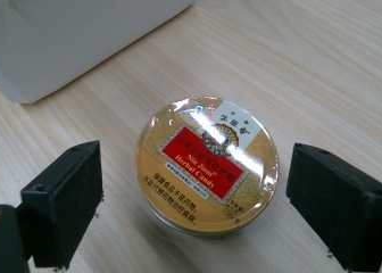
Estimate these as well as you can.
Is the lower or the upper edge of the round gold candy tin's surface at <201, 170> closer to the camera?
Lower
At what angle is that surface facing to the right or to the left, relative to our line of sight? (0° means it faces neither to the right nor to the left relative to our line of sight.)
Right by 8 deg
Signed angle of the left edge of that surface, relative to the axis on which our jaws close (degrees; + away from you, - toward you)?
0
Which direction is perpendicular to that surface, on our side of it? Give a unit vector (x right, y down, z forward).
(0.09, -0.44, -0.89)
